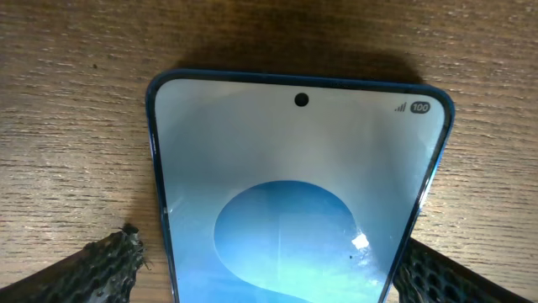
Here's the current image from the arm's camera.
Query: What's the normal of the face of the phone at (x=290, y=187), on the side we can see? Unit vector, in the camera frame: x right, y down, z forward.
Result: [-0.01, 0.44, -0.90]
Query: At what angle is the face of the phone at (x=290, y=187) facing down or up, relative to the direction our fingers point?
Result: 0°
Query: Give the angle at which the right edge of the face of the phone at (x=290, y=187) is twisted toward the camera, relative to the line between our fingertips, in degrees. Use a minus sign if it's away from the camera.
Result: 1
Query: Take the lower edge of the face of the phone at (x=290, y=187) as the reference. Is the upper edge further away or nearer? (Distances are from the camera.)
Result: nearer
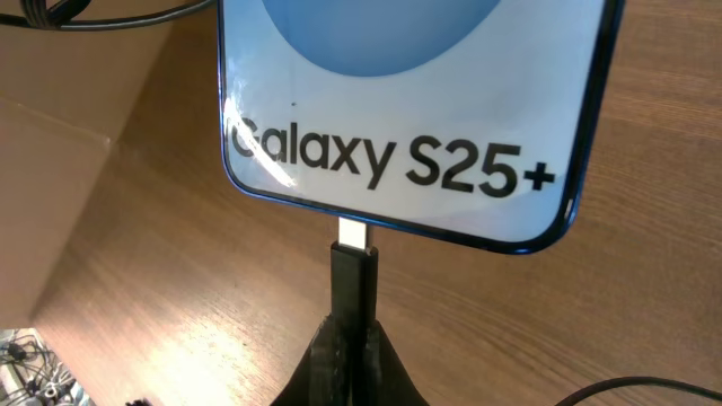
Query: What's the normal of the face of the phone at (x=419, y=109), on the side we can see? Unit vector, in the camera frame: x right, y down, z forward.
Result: [-0.46, 0.17, -0.87]
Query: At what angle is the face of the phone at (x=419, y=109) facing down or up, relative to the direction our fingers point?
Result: 13° up
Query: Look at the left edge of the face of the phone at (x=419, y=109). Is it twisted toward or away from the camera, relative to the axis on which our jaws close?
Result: away from the camera
